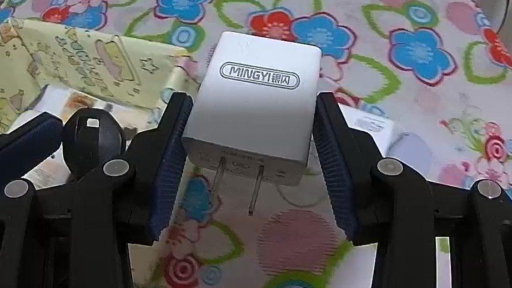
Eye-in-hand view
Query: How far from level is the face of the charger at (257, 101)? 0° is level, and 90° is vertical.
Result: 6 degrees
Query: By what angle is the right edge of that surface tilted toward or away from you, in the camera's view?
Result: Away from me by 1 degree
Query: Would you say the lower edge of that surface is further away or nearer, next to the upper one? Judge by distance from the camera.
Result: Nearer
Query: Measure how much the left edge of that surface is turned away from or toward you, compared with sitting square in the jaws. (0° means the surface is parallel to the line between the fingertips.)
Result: 0 degrees
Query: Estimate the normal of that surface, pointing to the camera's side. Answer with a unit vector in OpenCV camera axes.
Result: [0.01, -0.36, -0.93]
